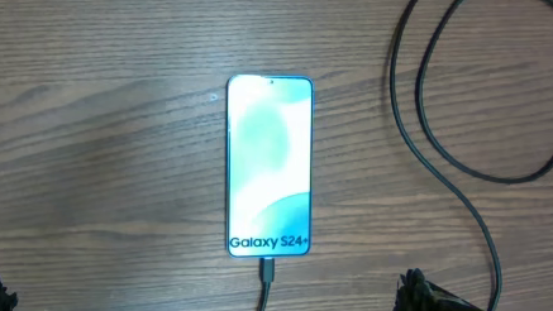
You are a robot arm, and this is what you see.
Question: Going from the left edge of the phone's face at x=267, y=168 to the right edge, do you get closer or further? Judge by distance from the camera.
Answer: Further.

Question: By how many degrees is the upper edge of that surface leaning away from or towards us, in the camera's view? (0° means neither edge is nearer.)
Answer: 5 degrees towards.

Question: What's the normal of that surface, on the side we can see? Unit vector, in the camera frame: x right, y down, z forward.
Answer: [0.27, 0.06, -0.96]

